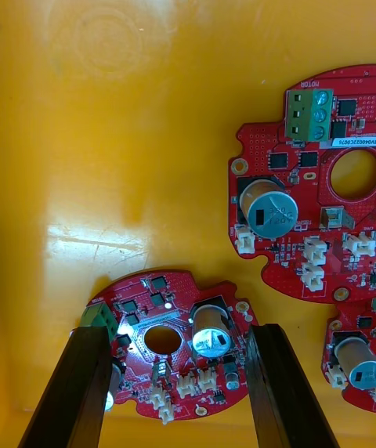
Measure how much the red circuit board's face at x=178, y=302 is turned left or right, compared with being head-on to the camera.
5° left

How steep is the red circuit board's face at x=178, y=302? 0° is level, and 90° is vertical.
9°

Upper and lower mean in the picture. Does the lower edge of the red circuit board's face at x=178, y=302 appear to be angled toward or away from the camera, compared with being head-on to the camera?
Away

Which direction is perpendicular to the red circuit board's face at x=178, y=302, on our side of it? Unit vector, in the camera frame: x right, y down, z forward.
(-0.05, 0.40, -0.92)

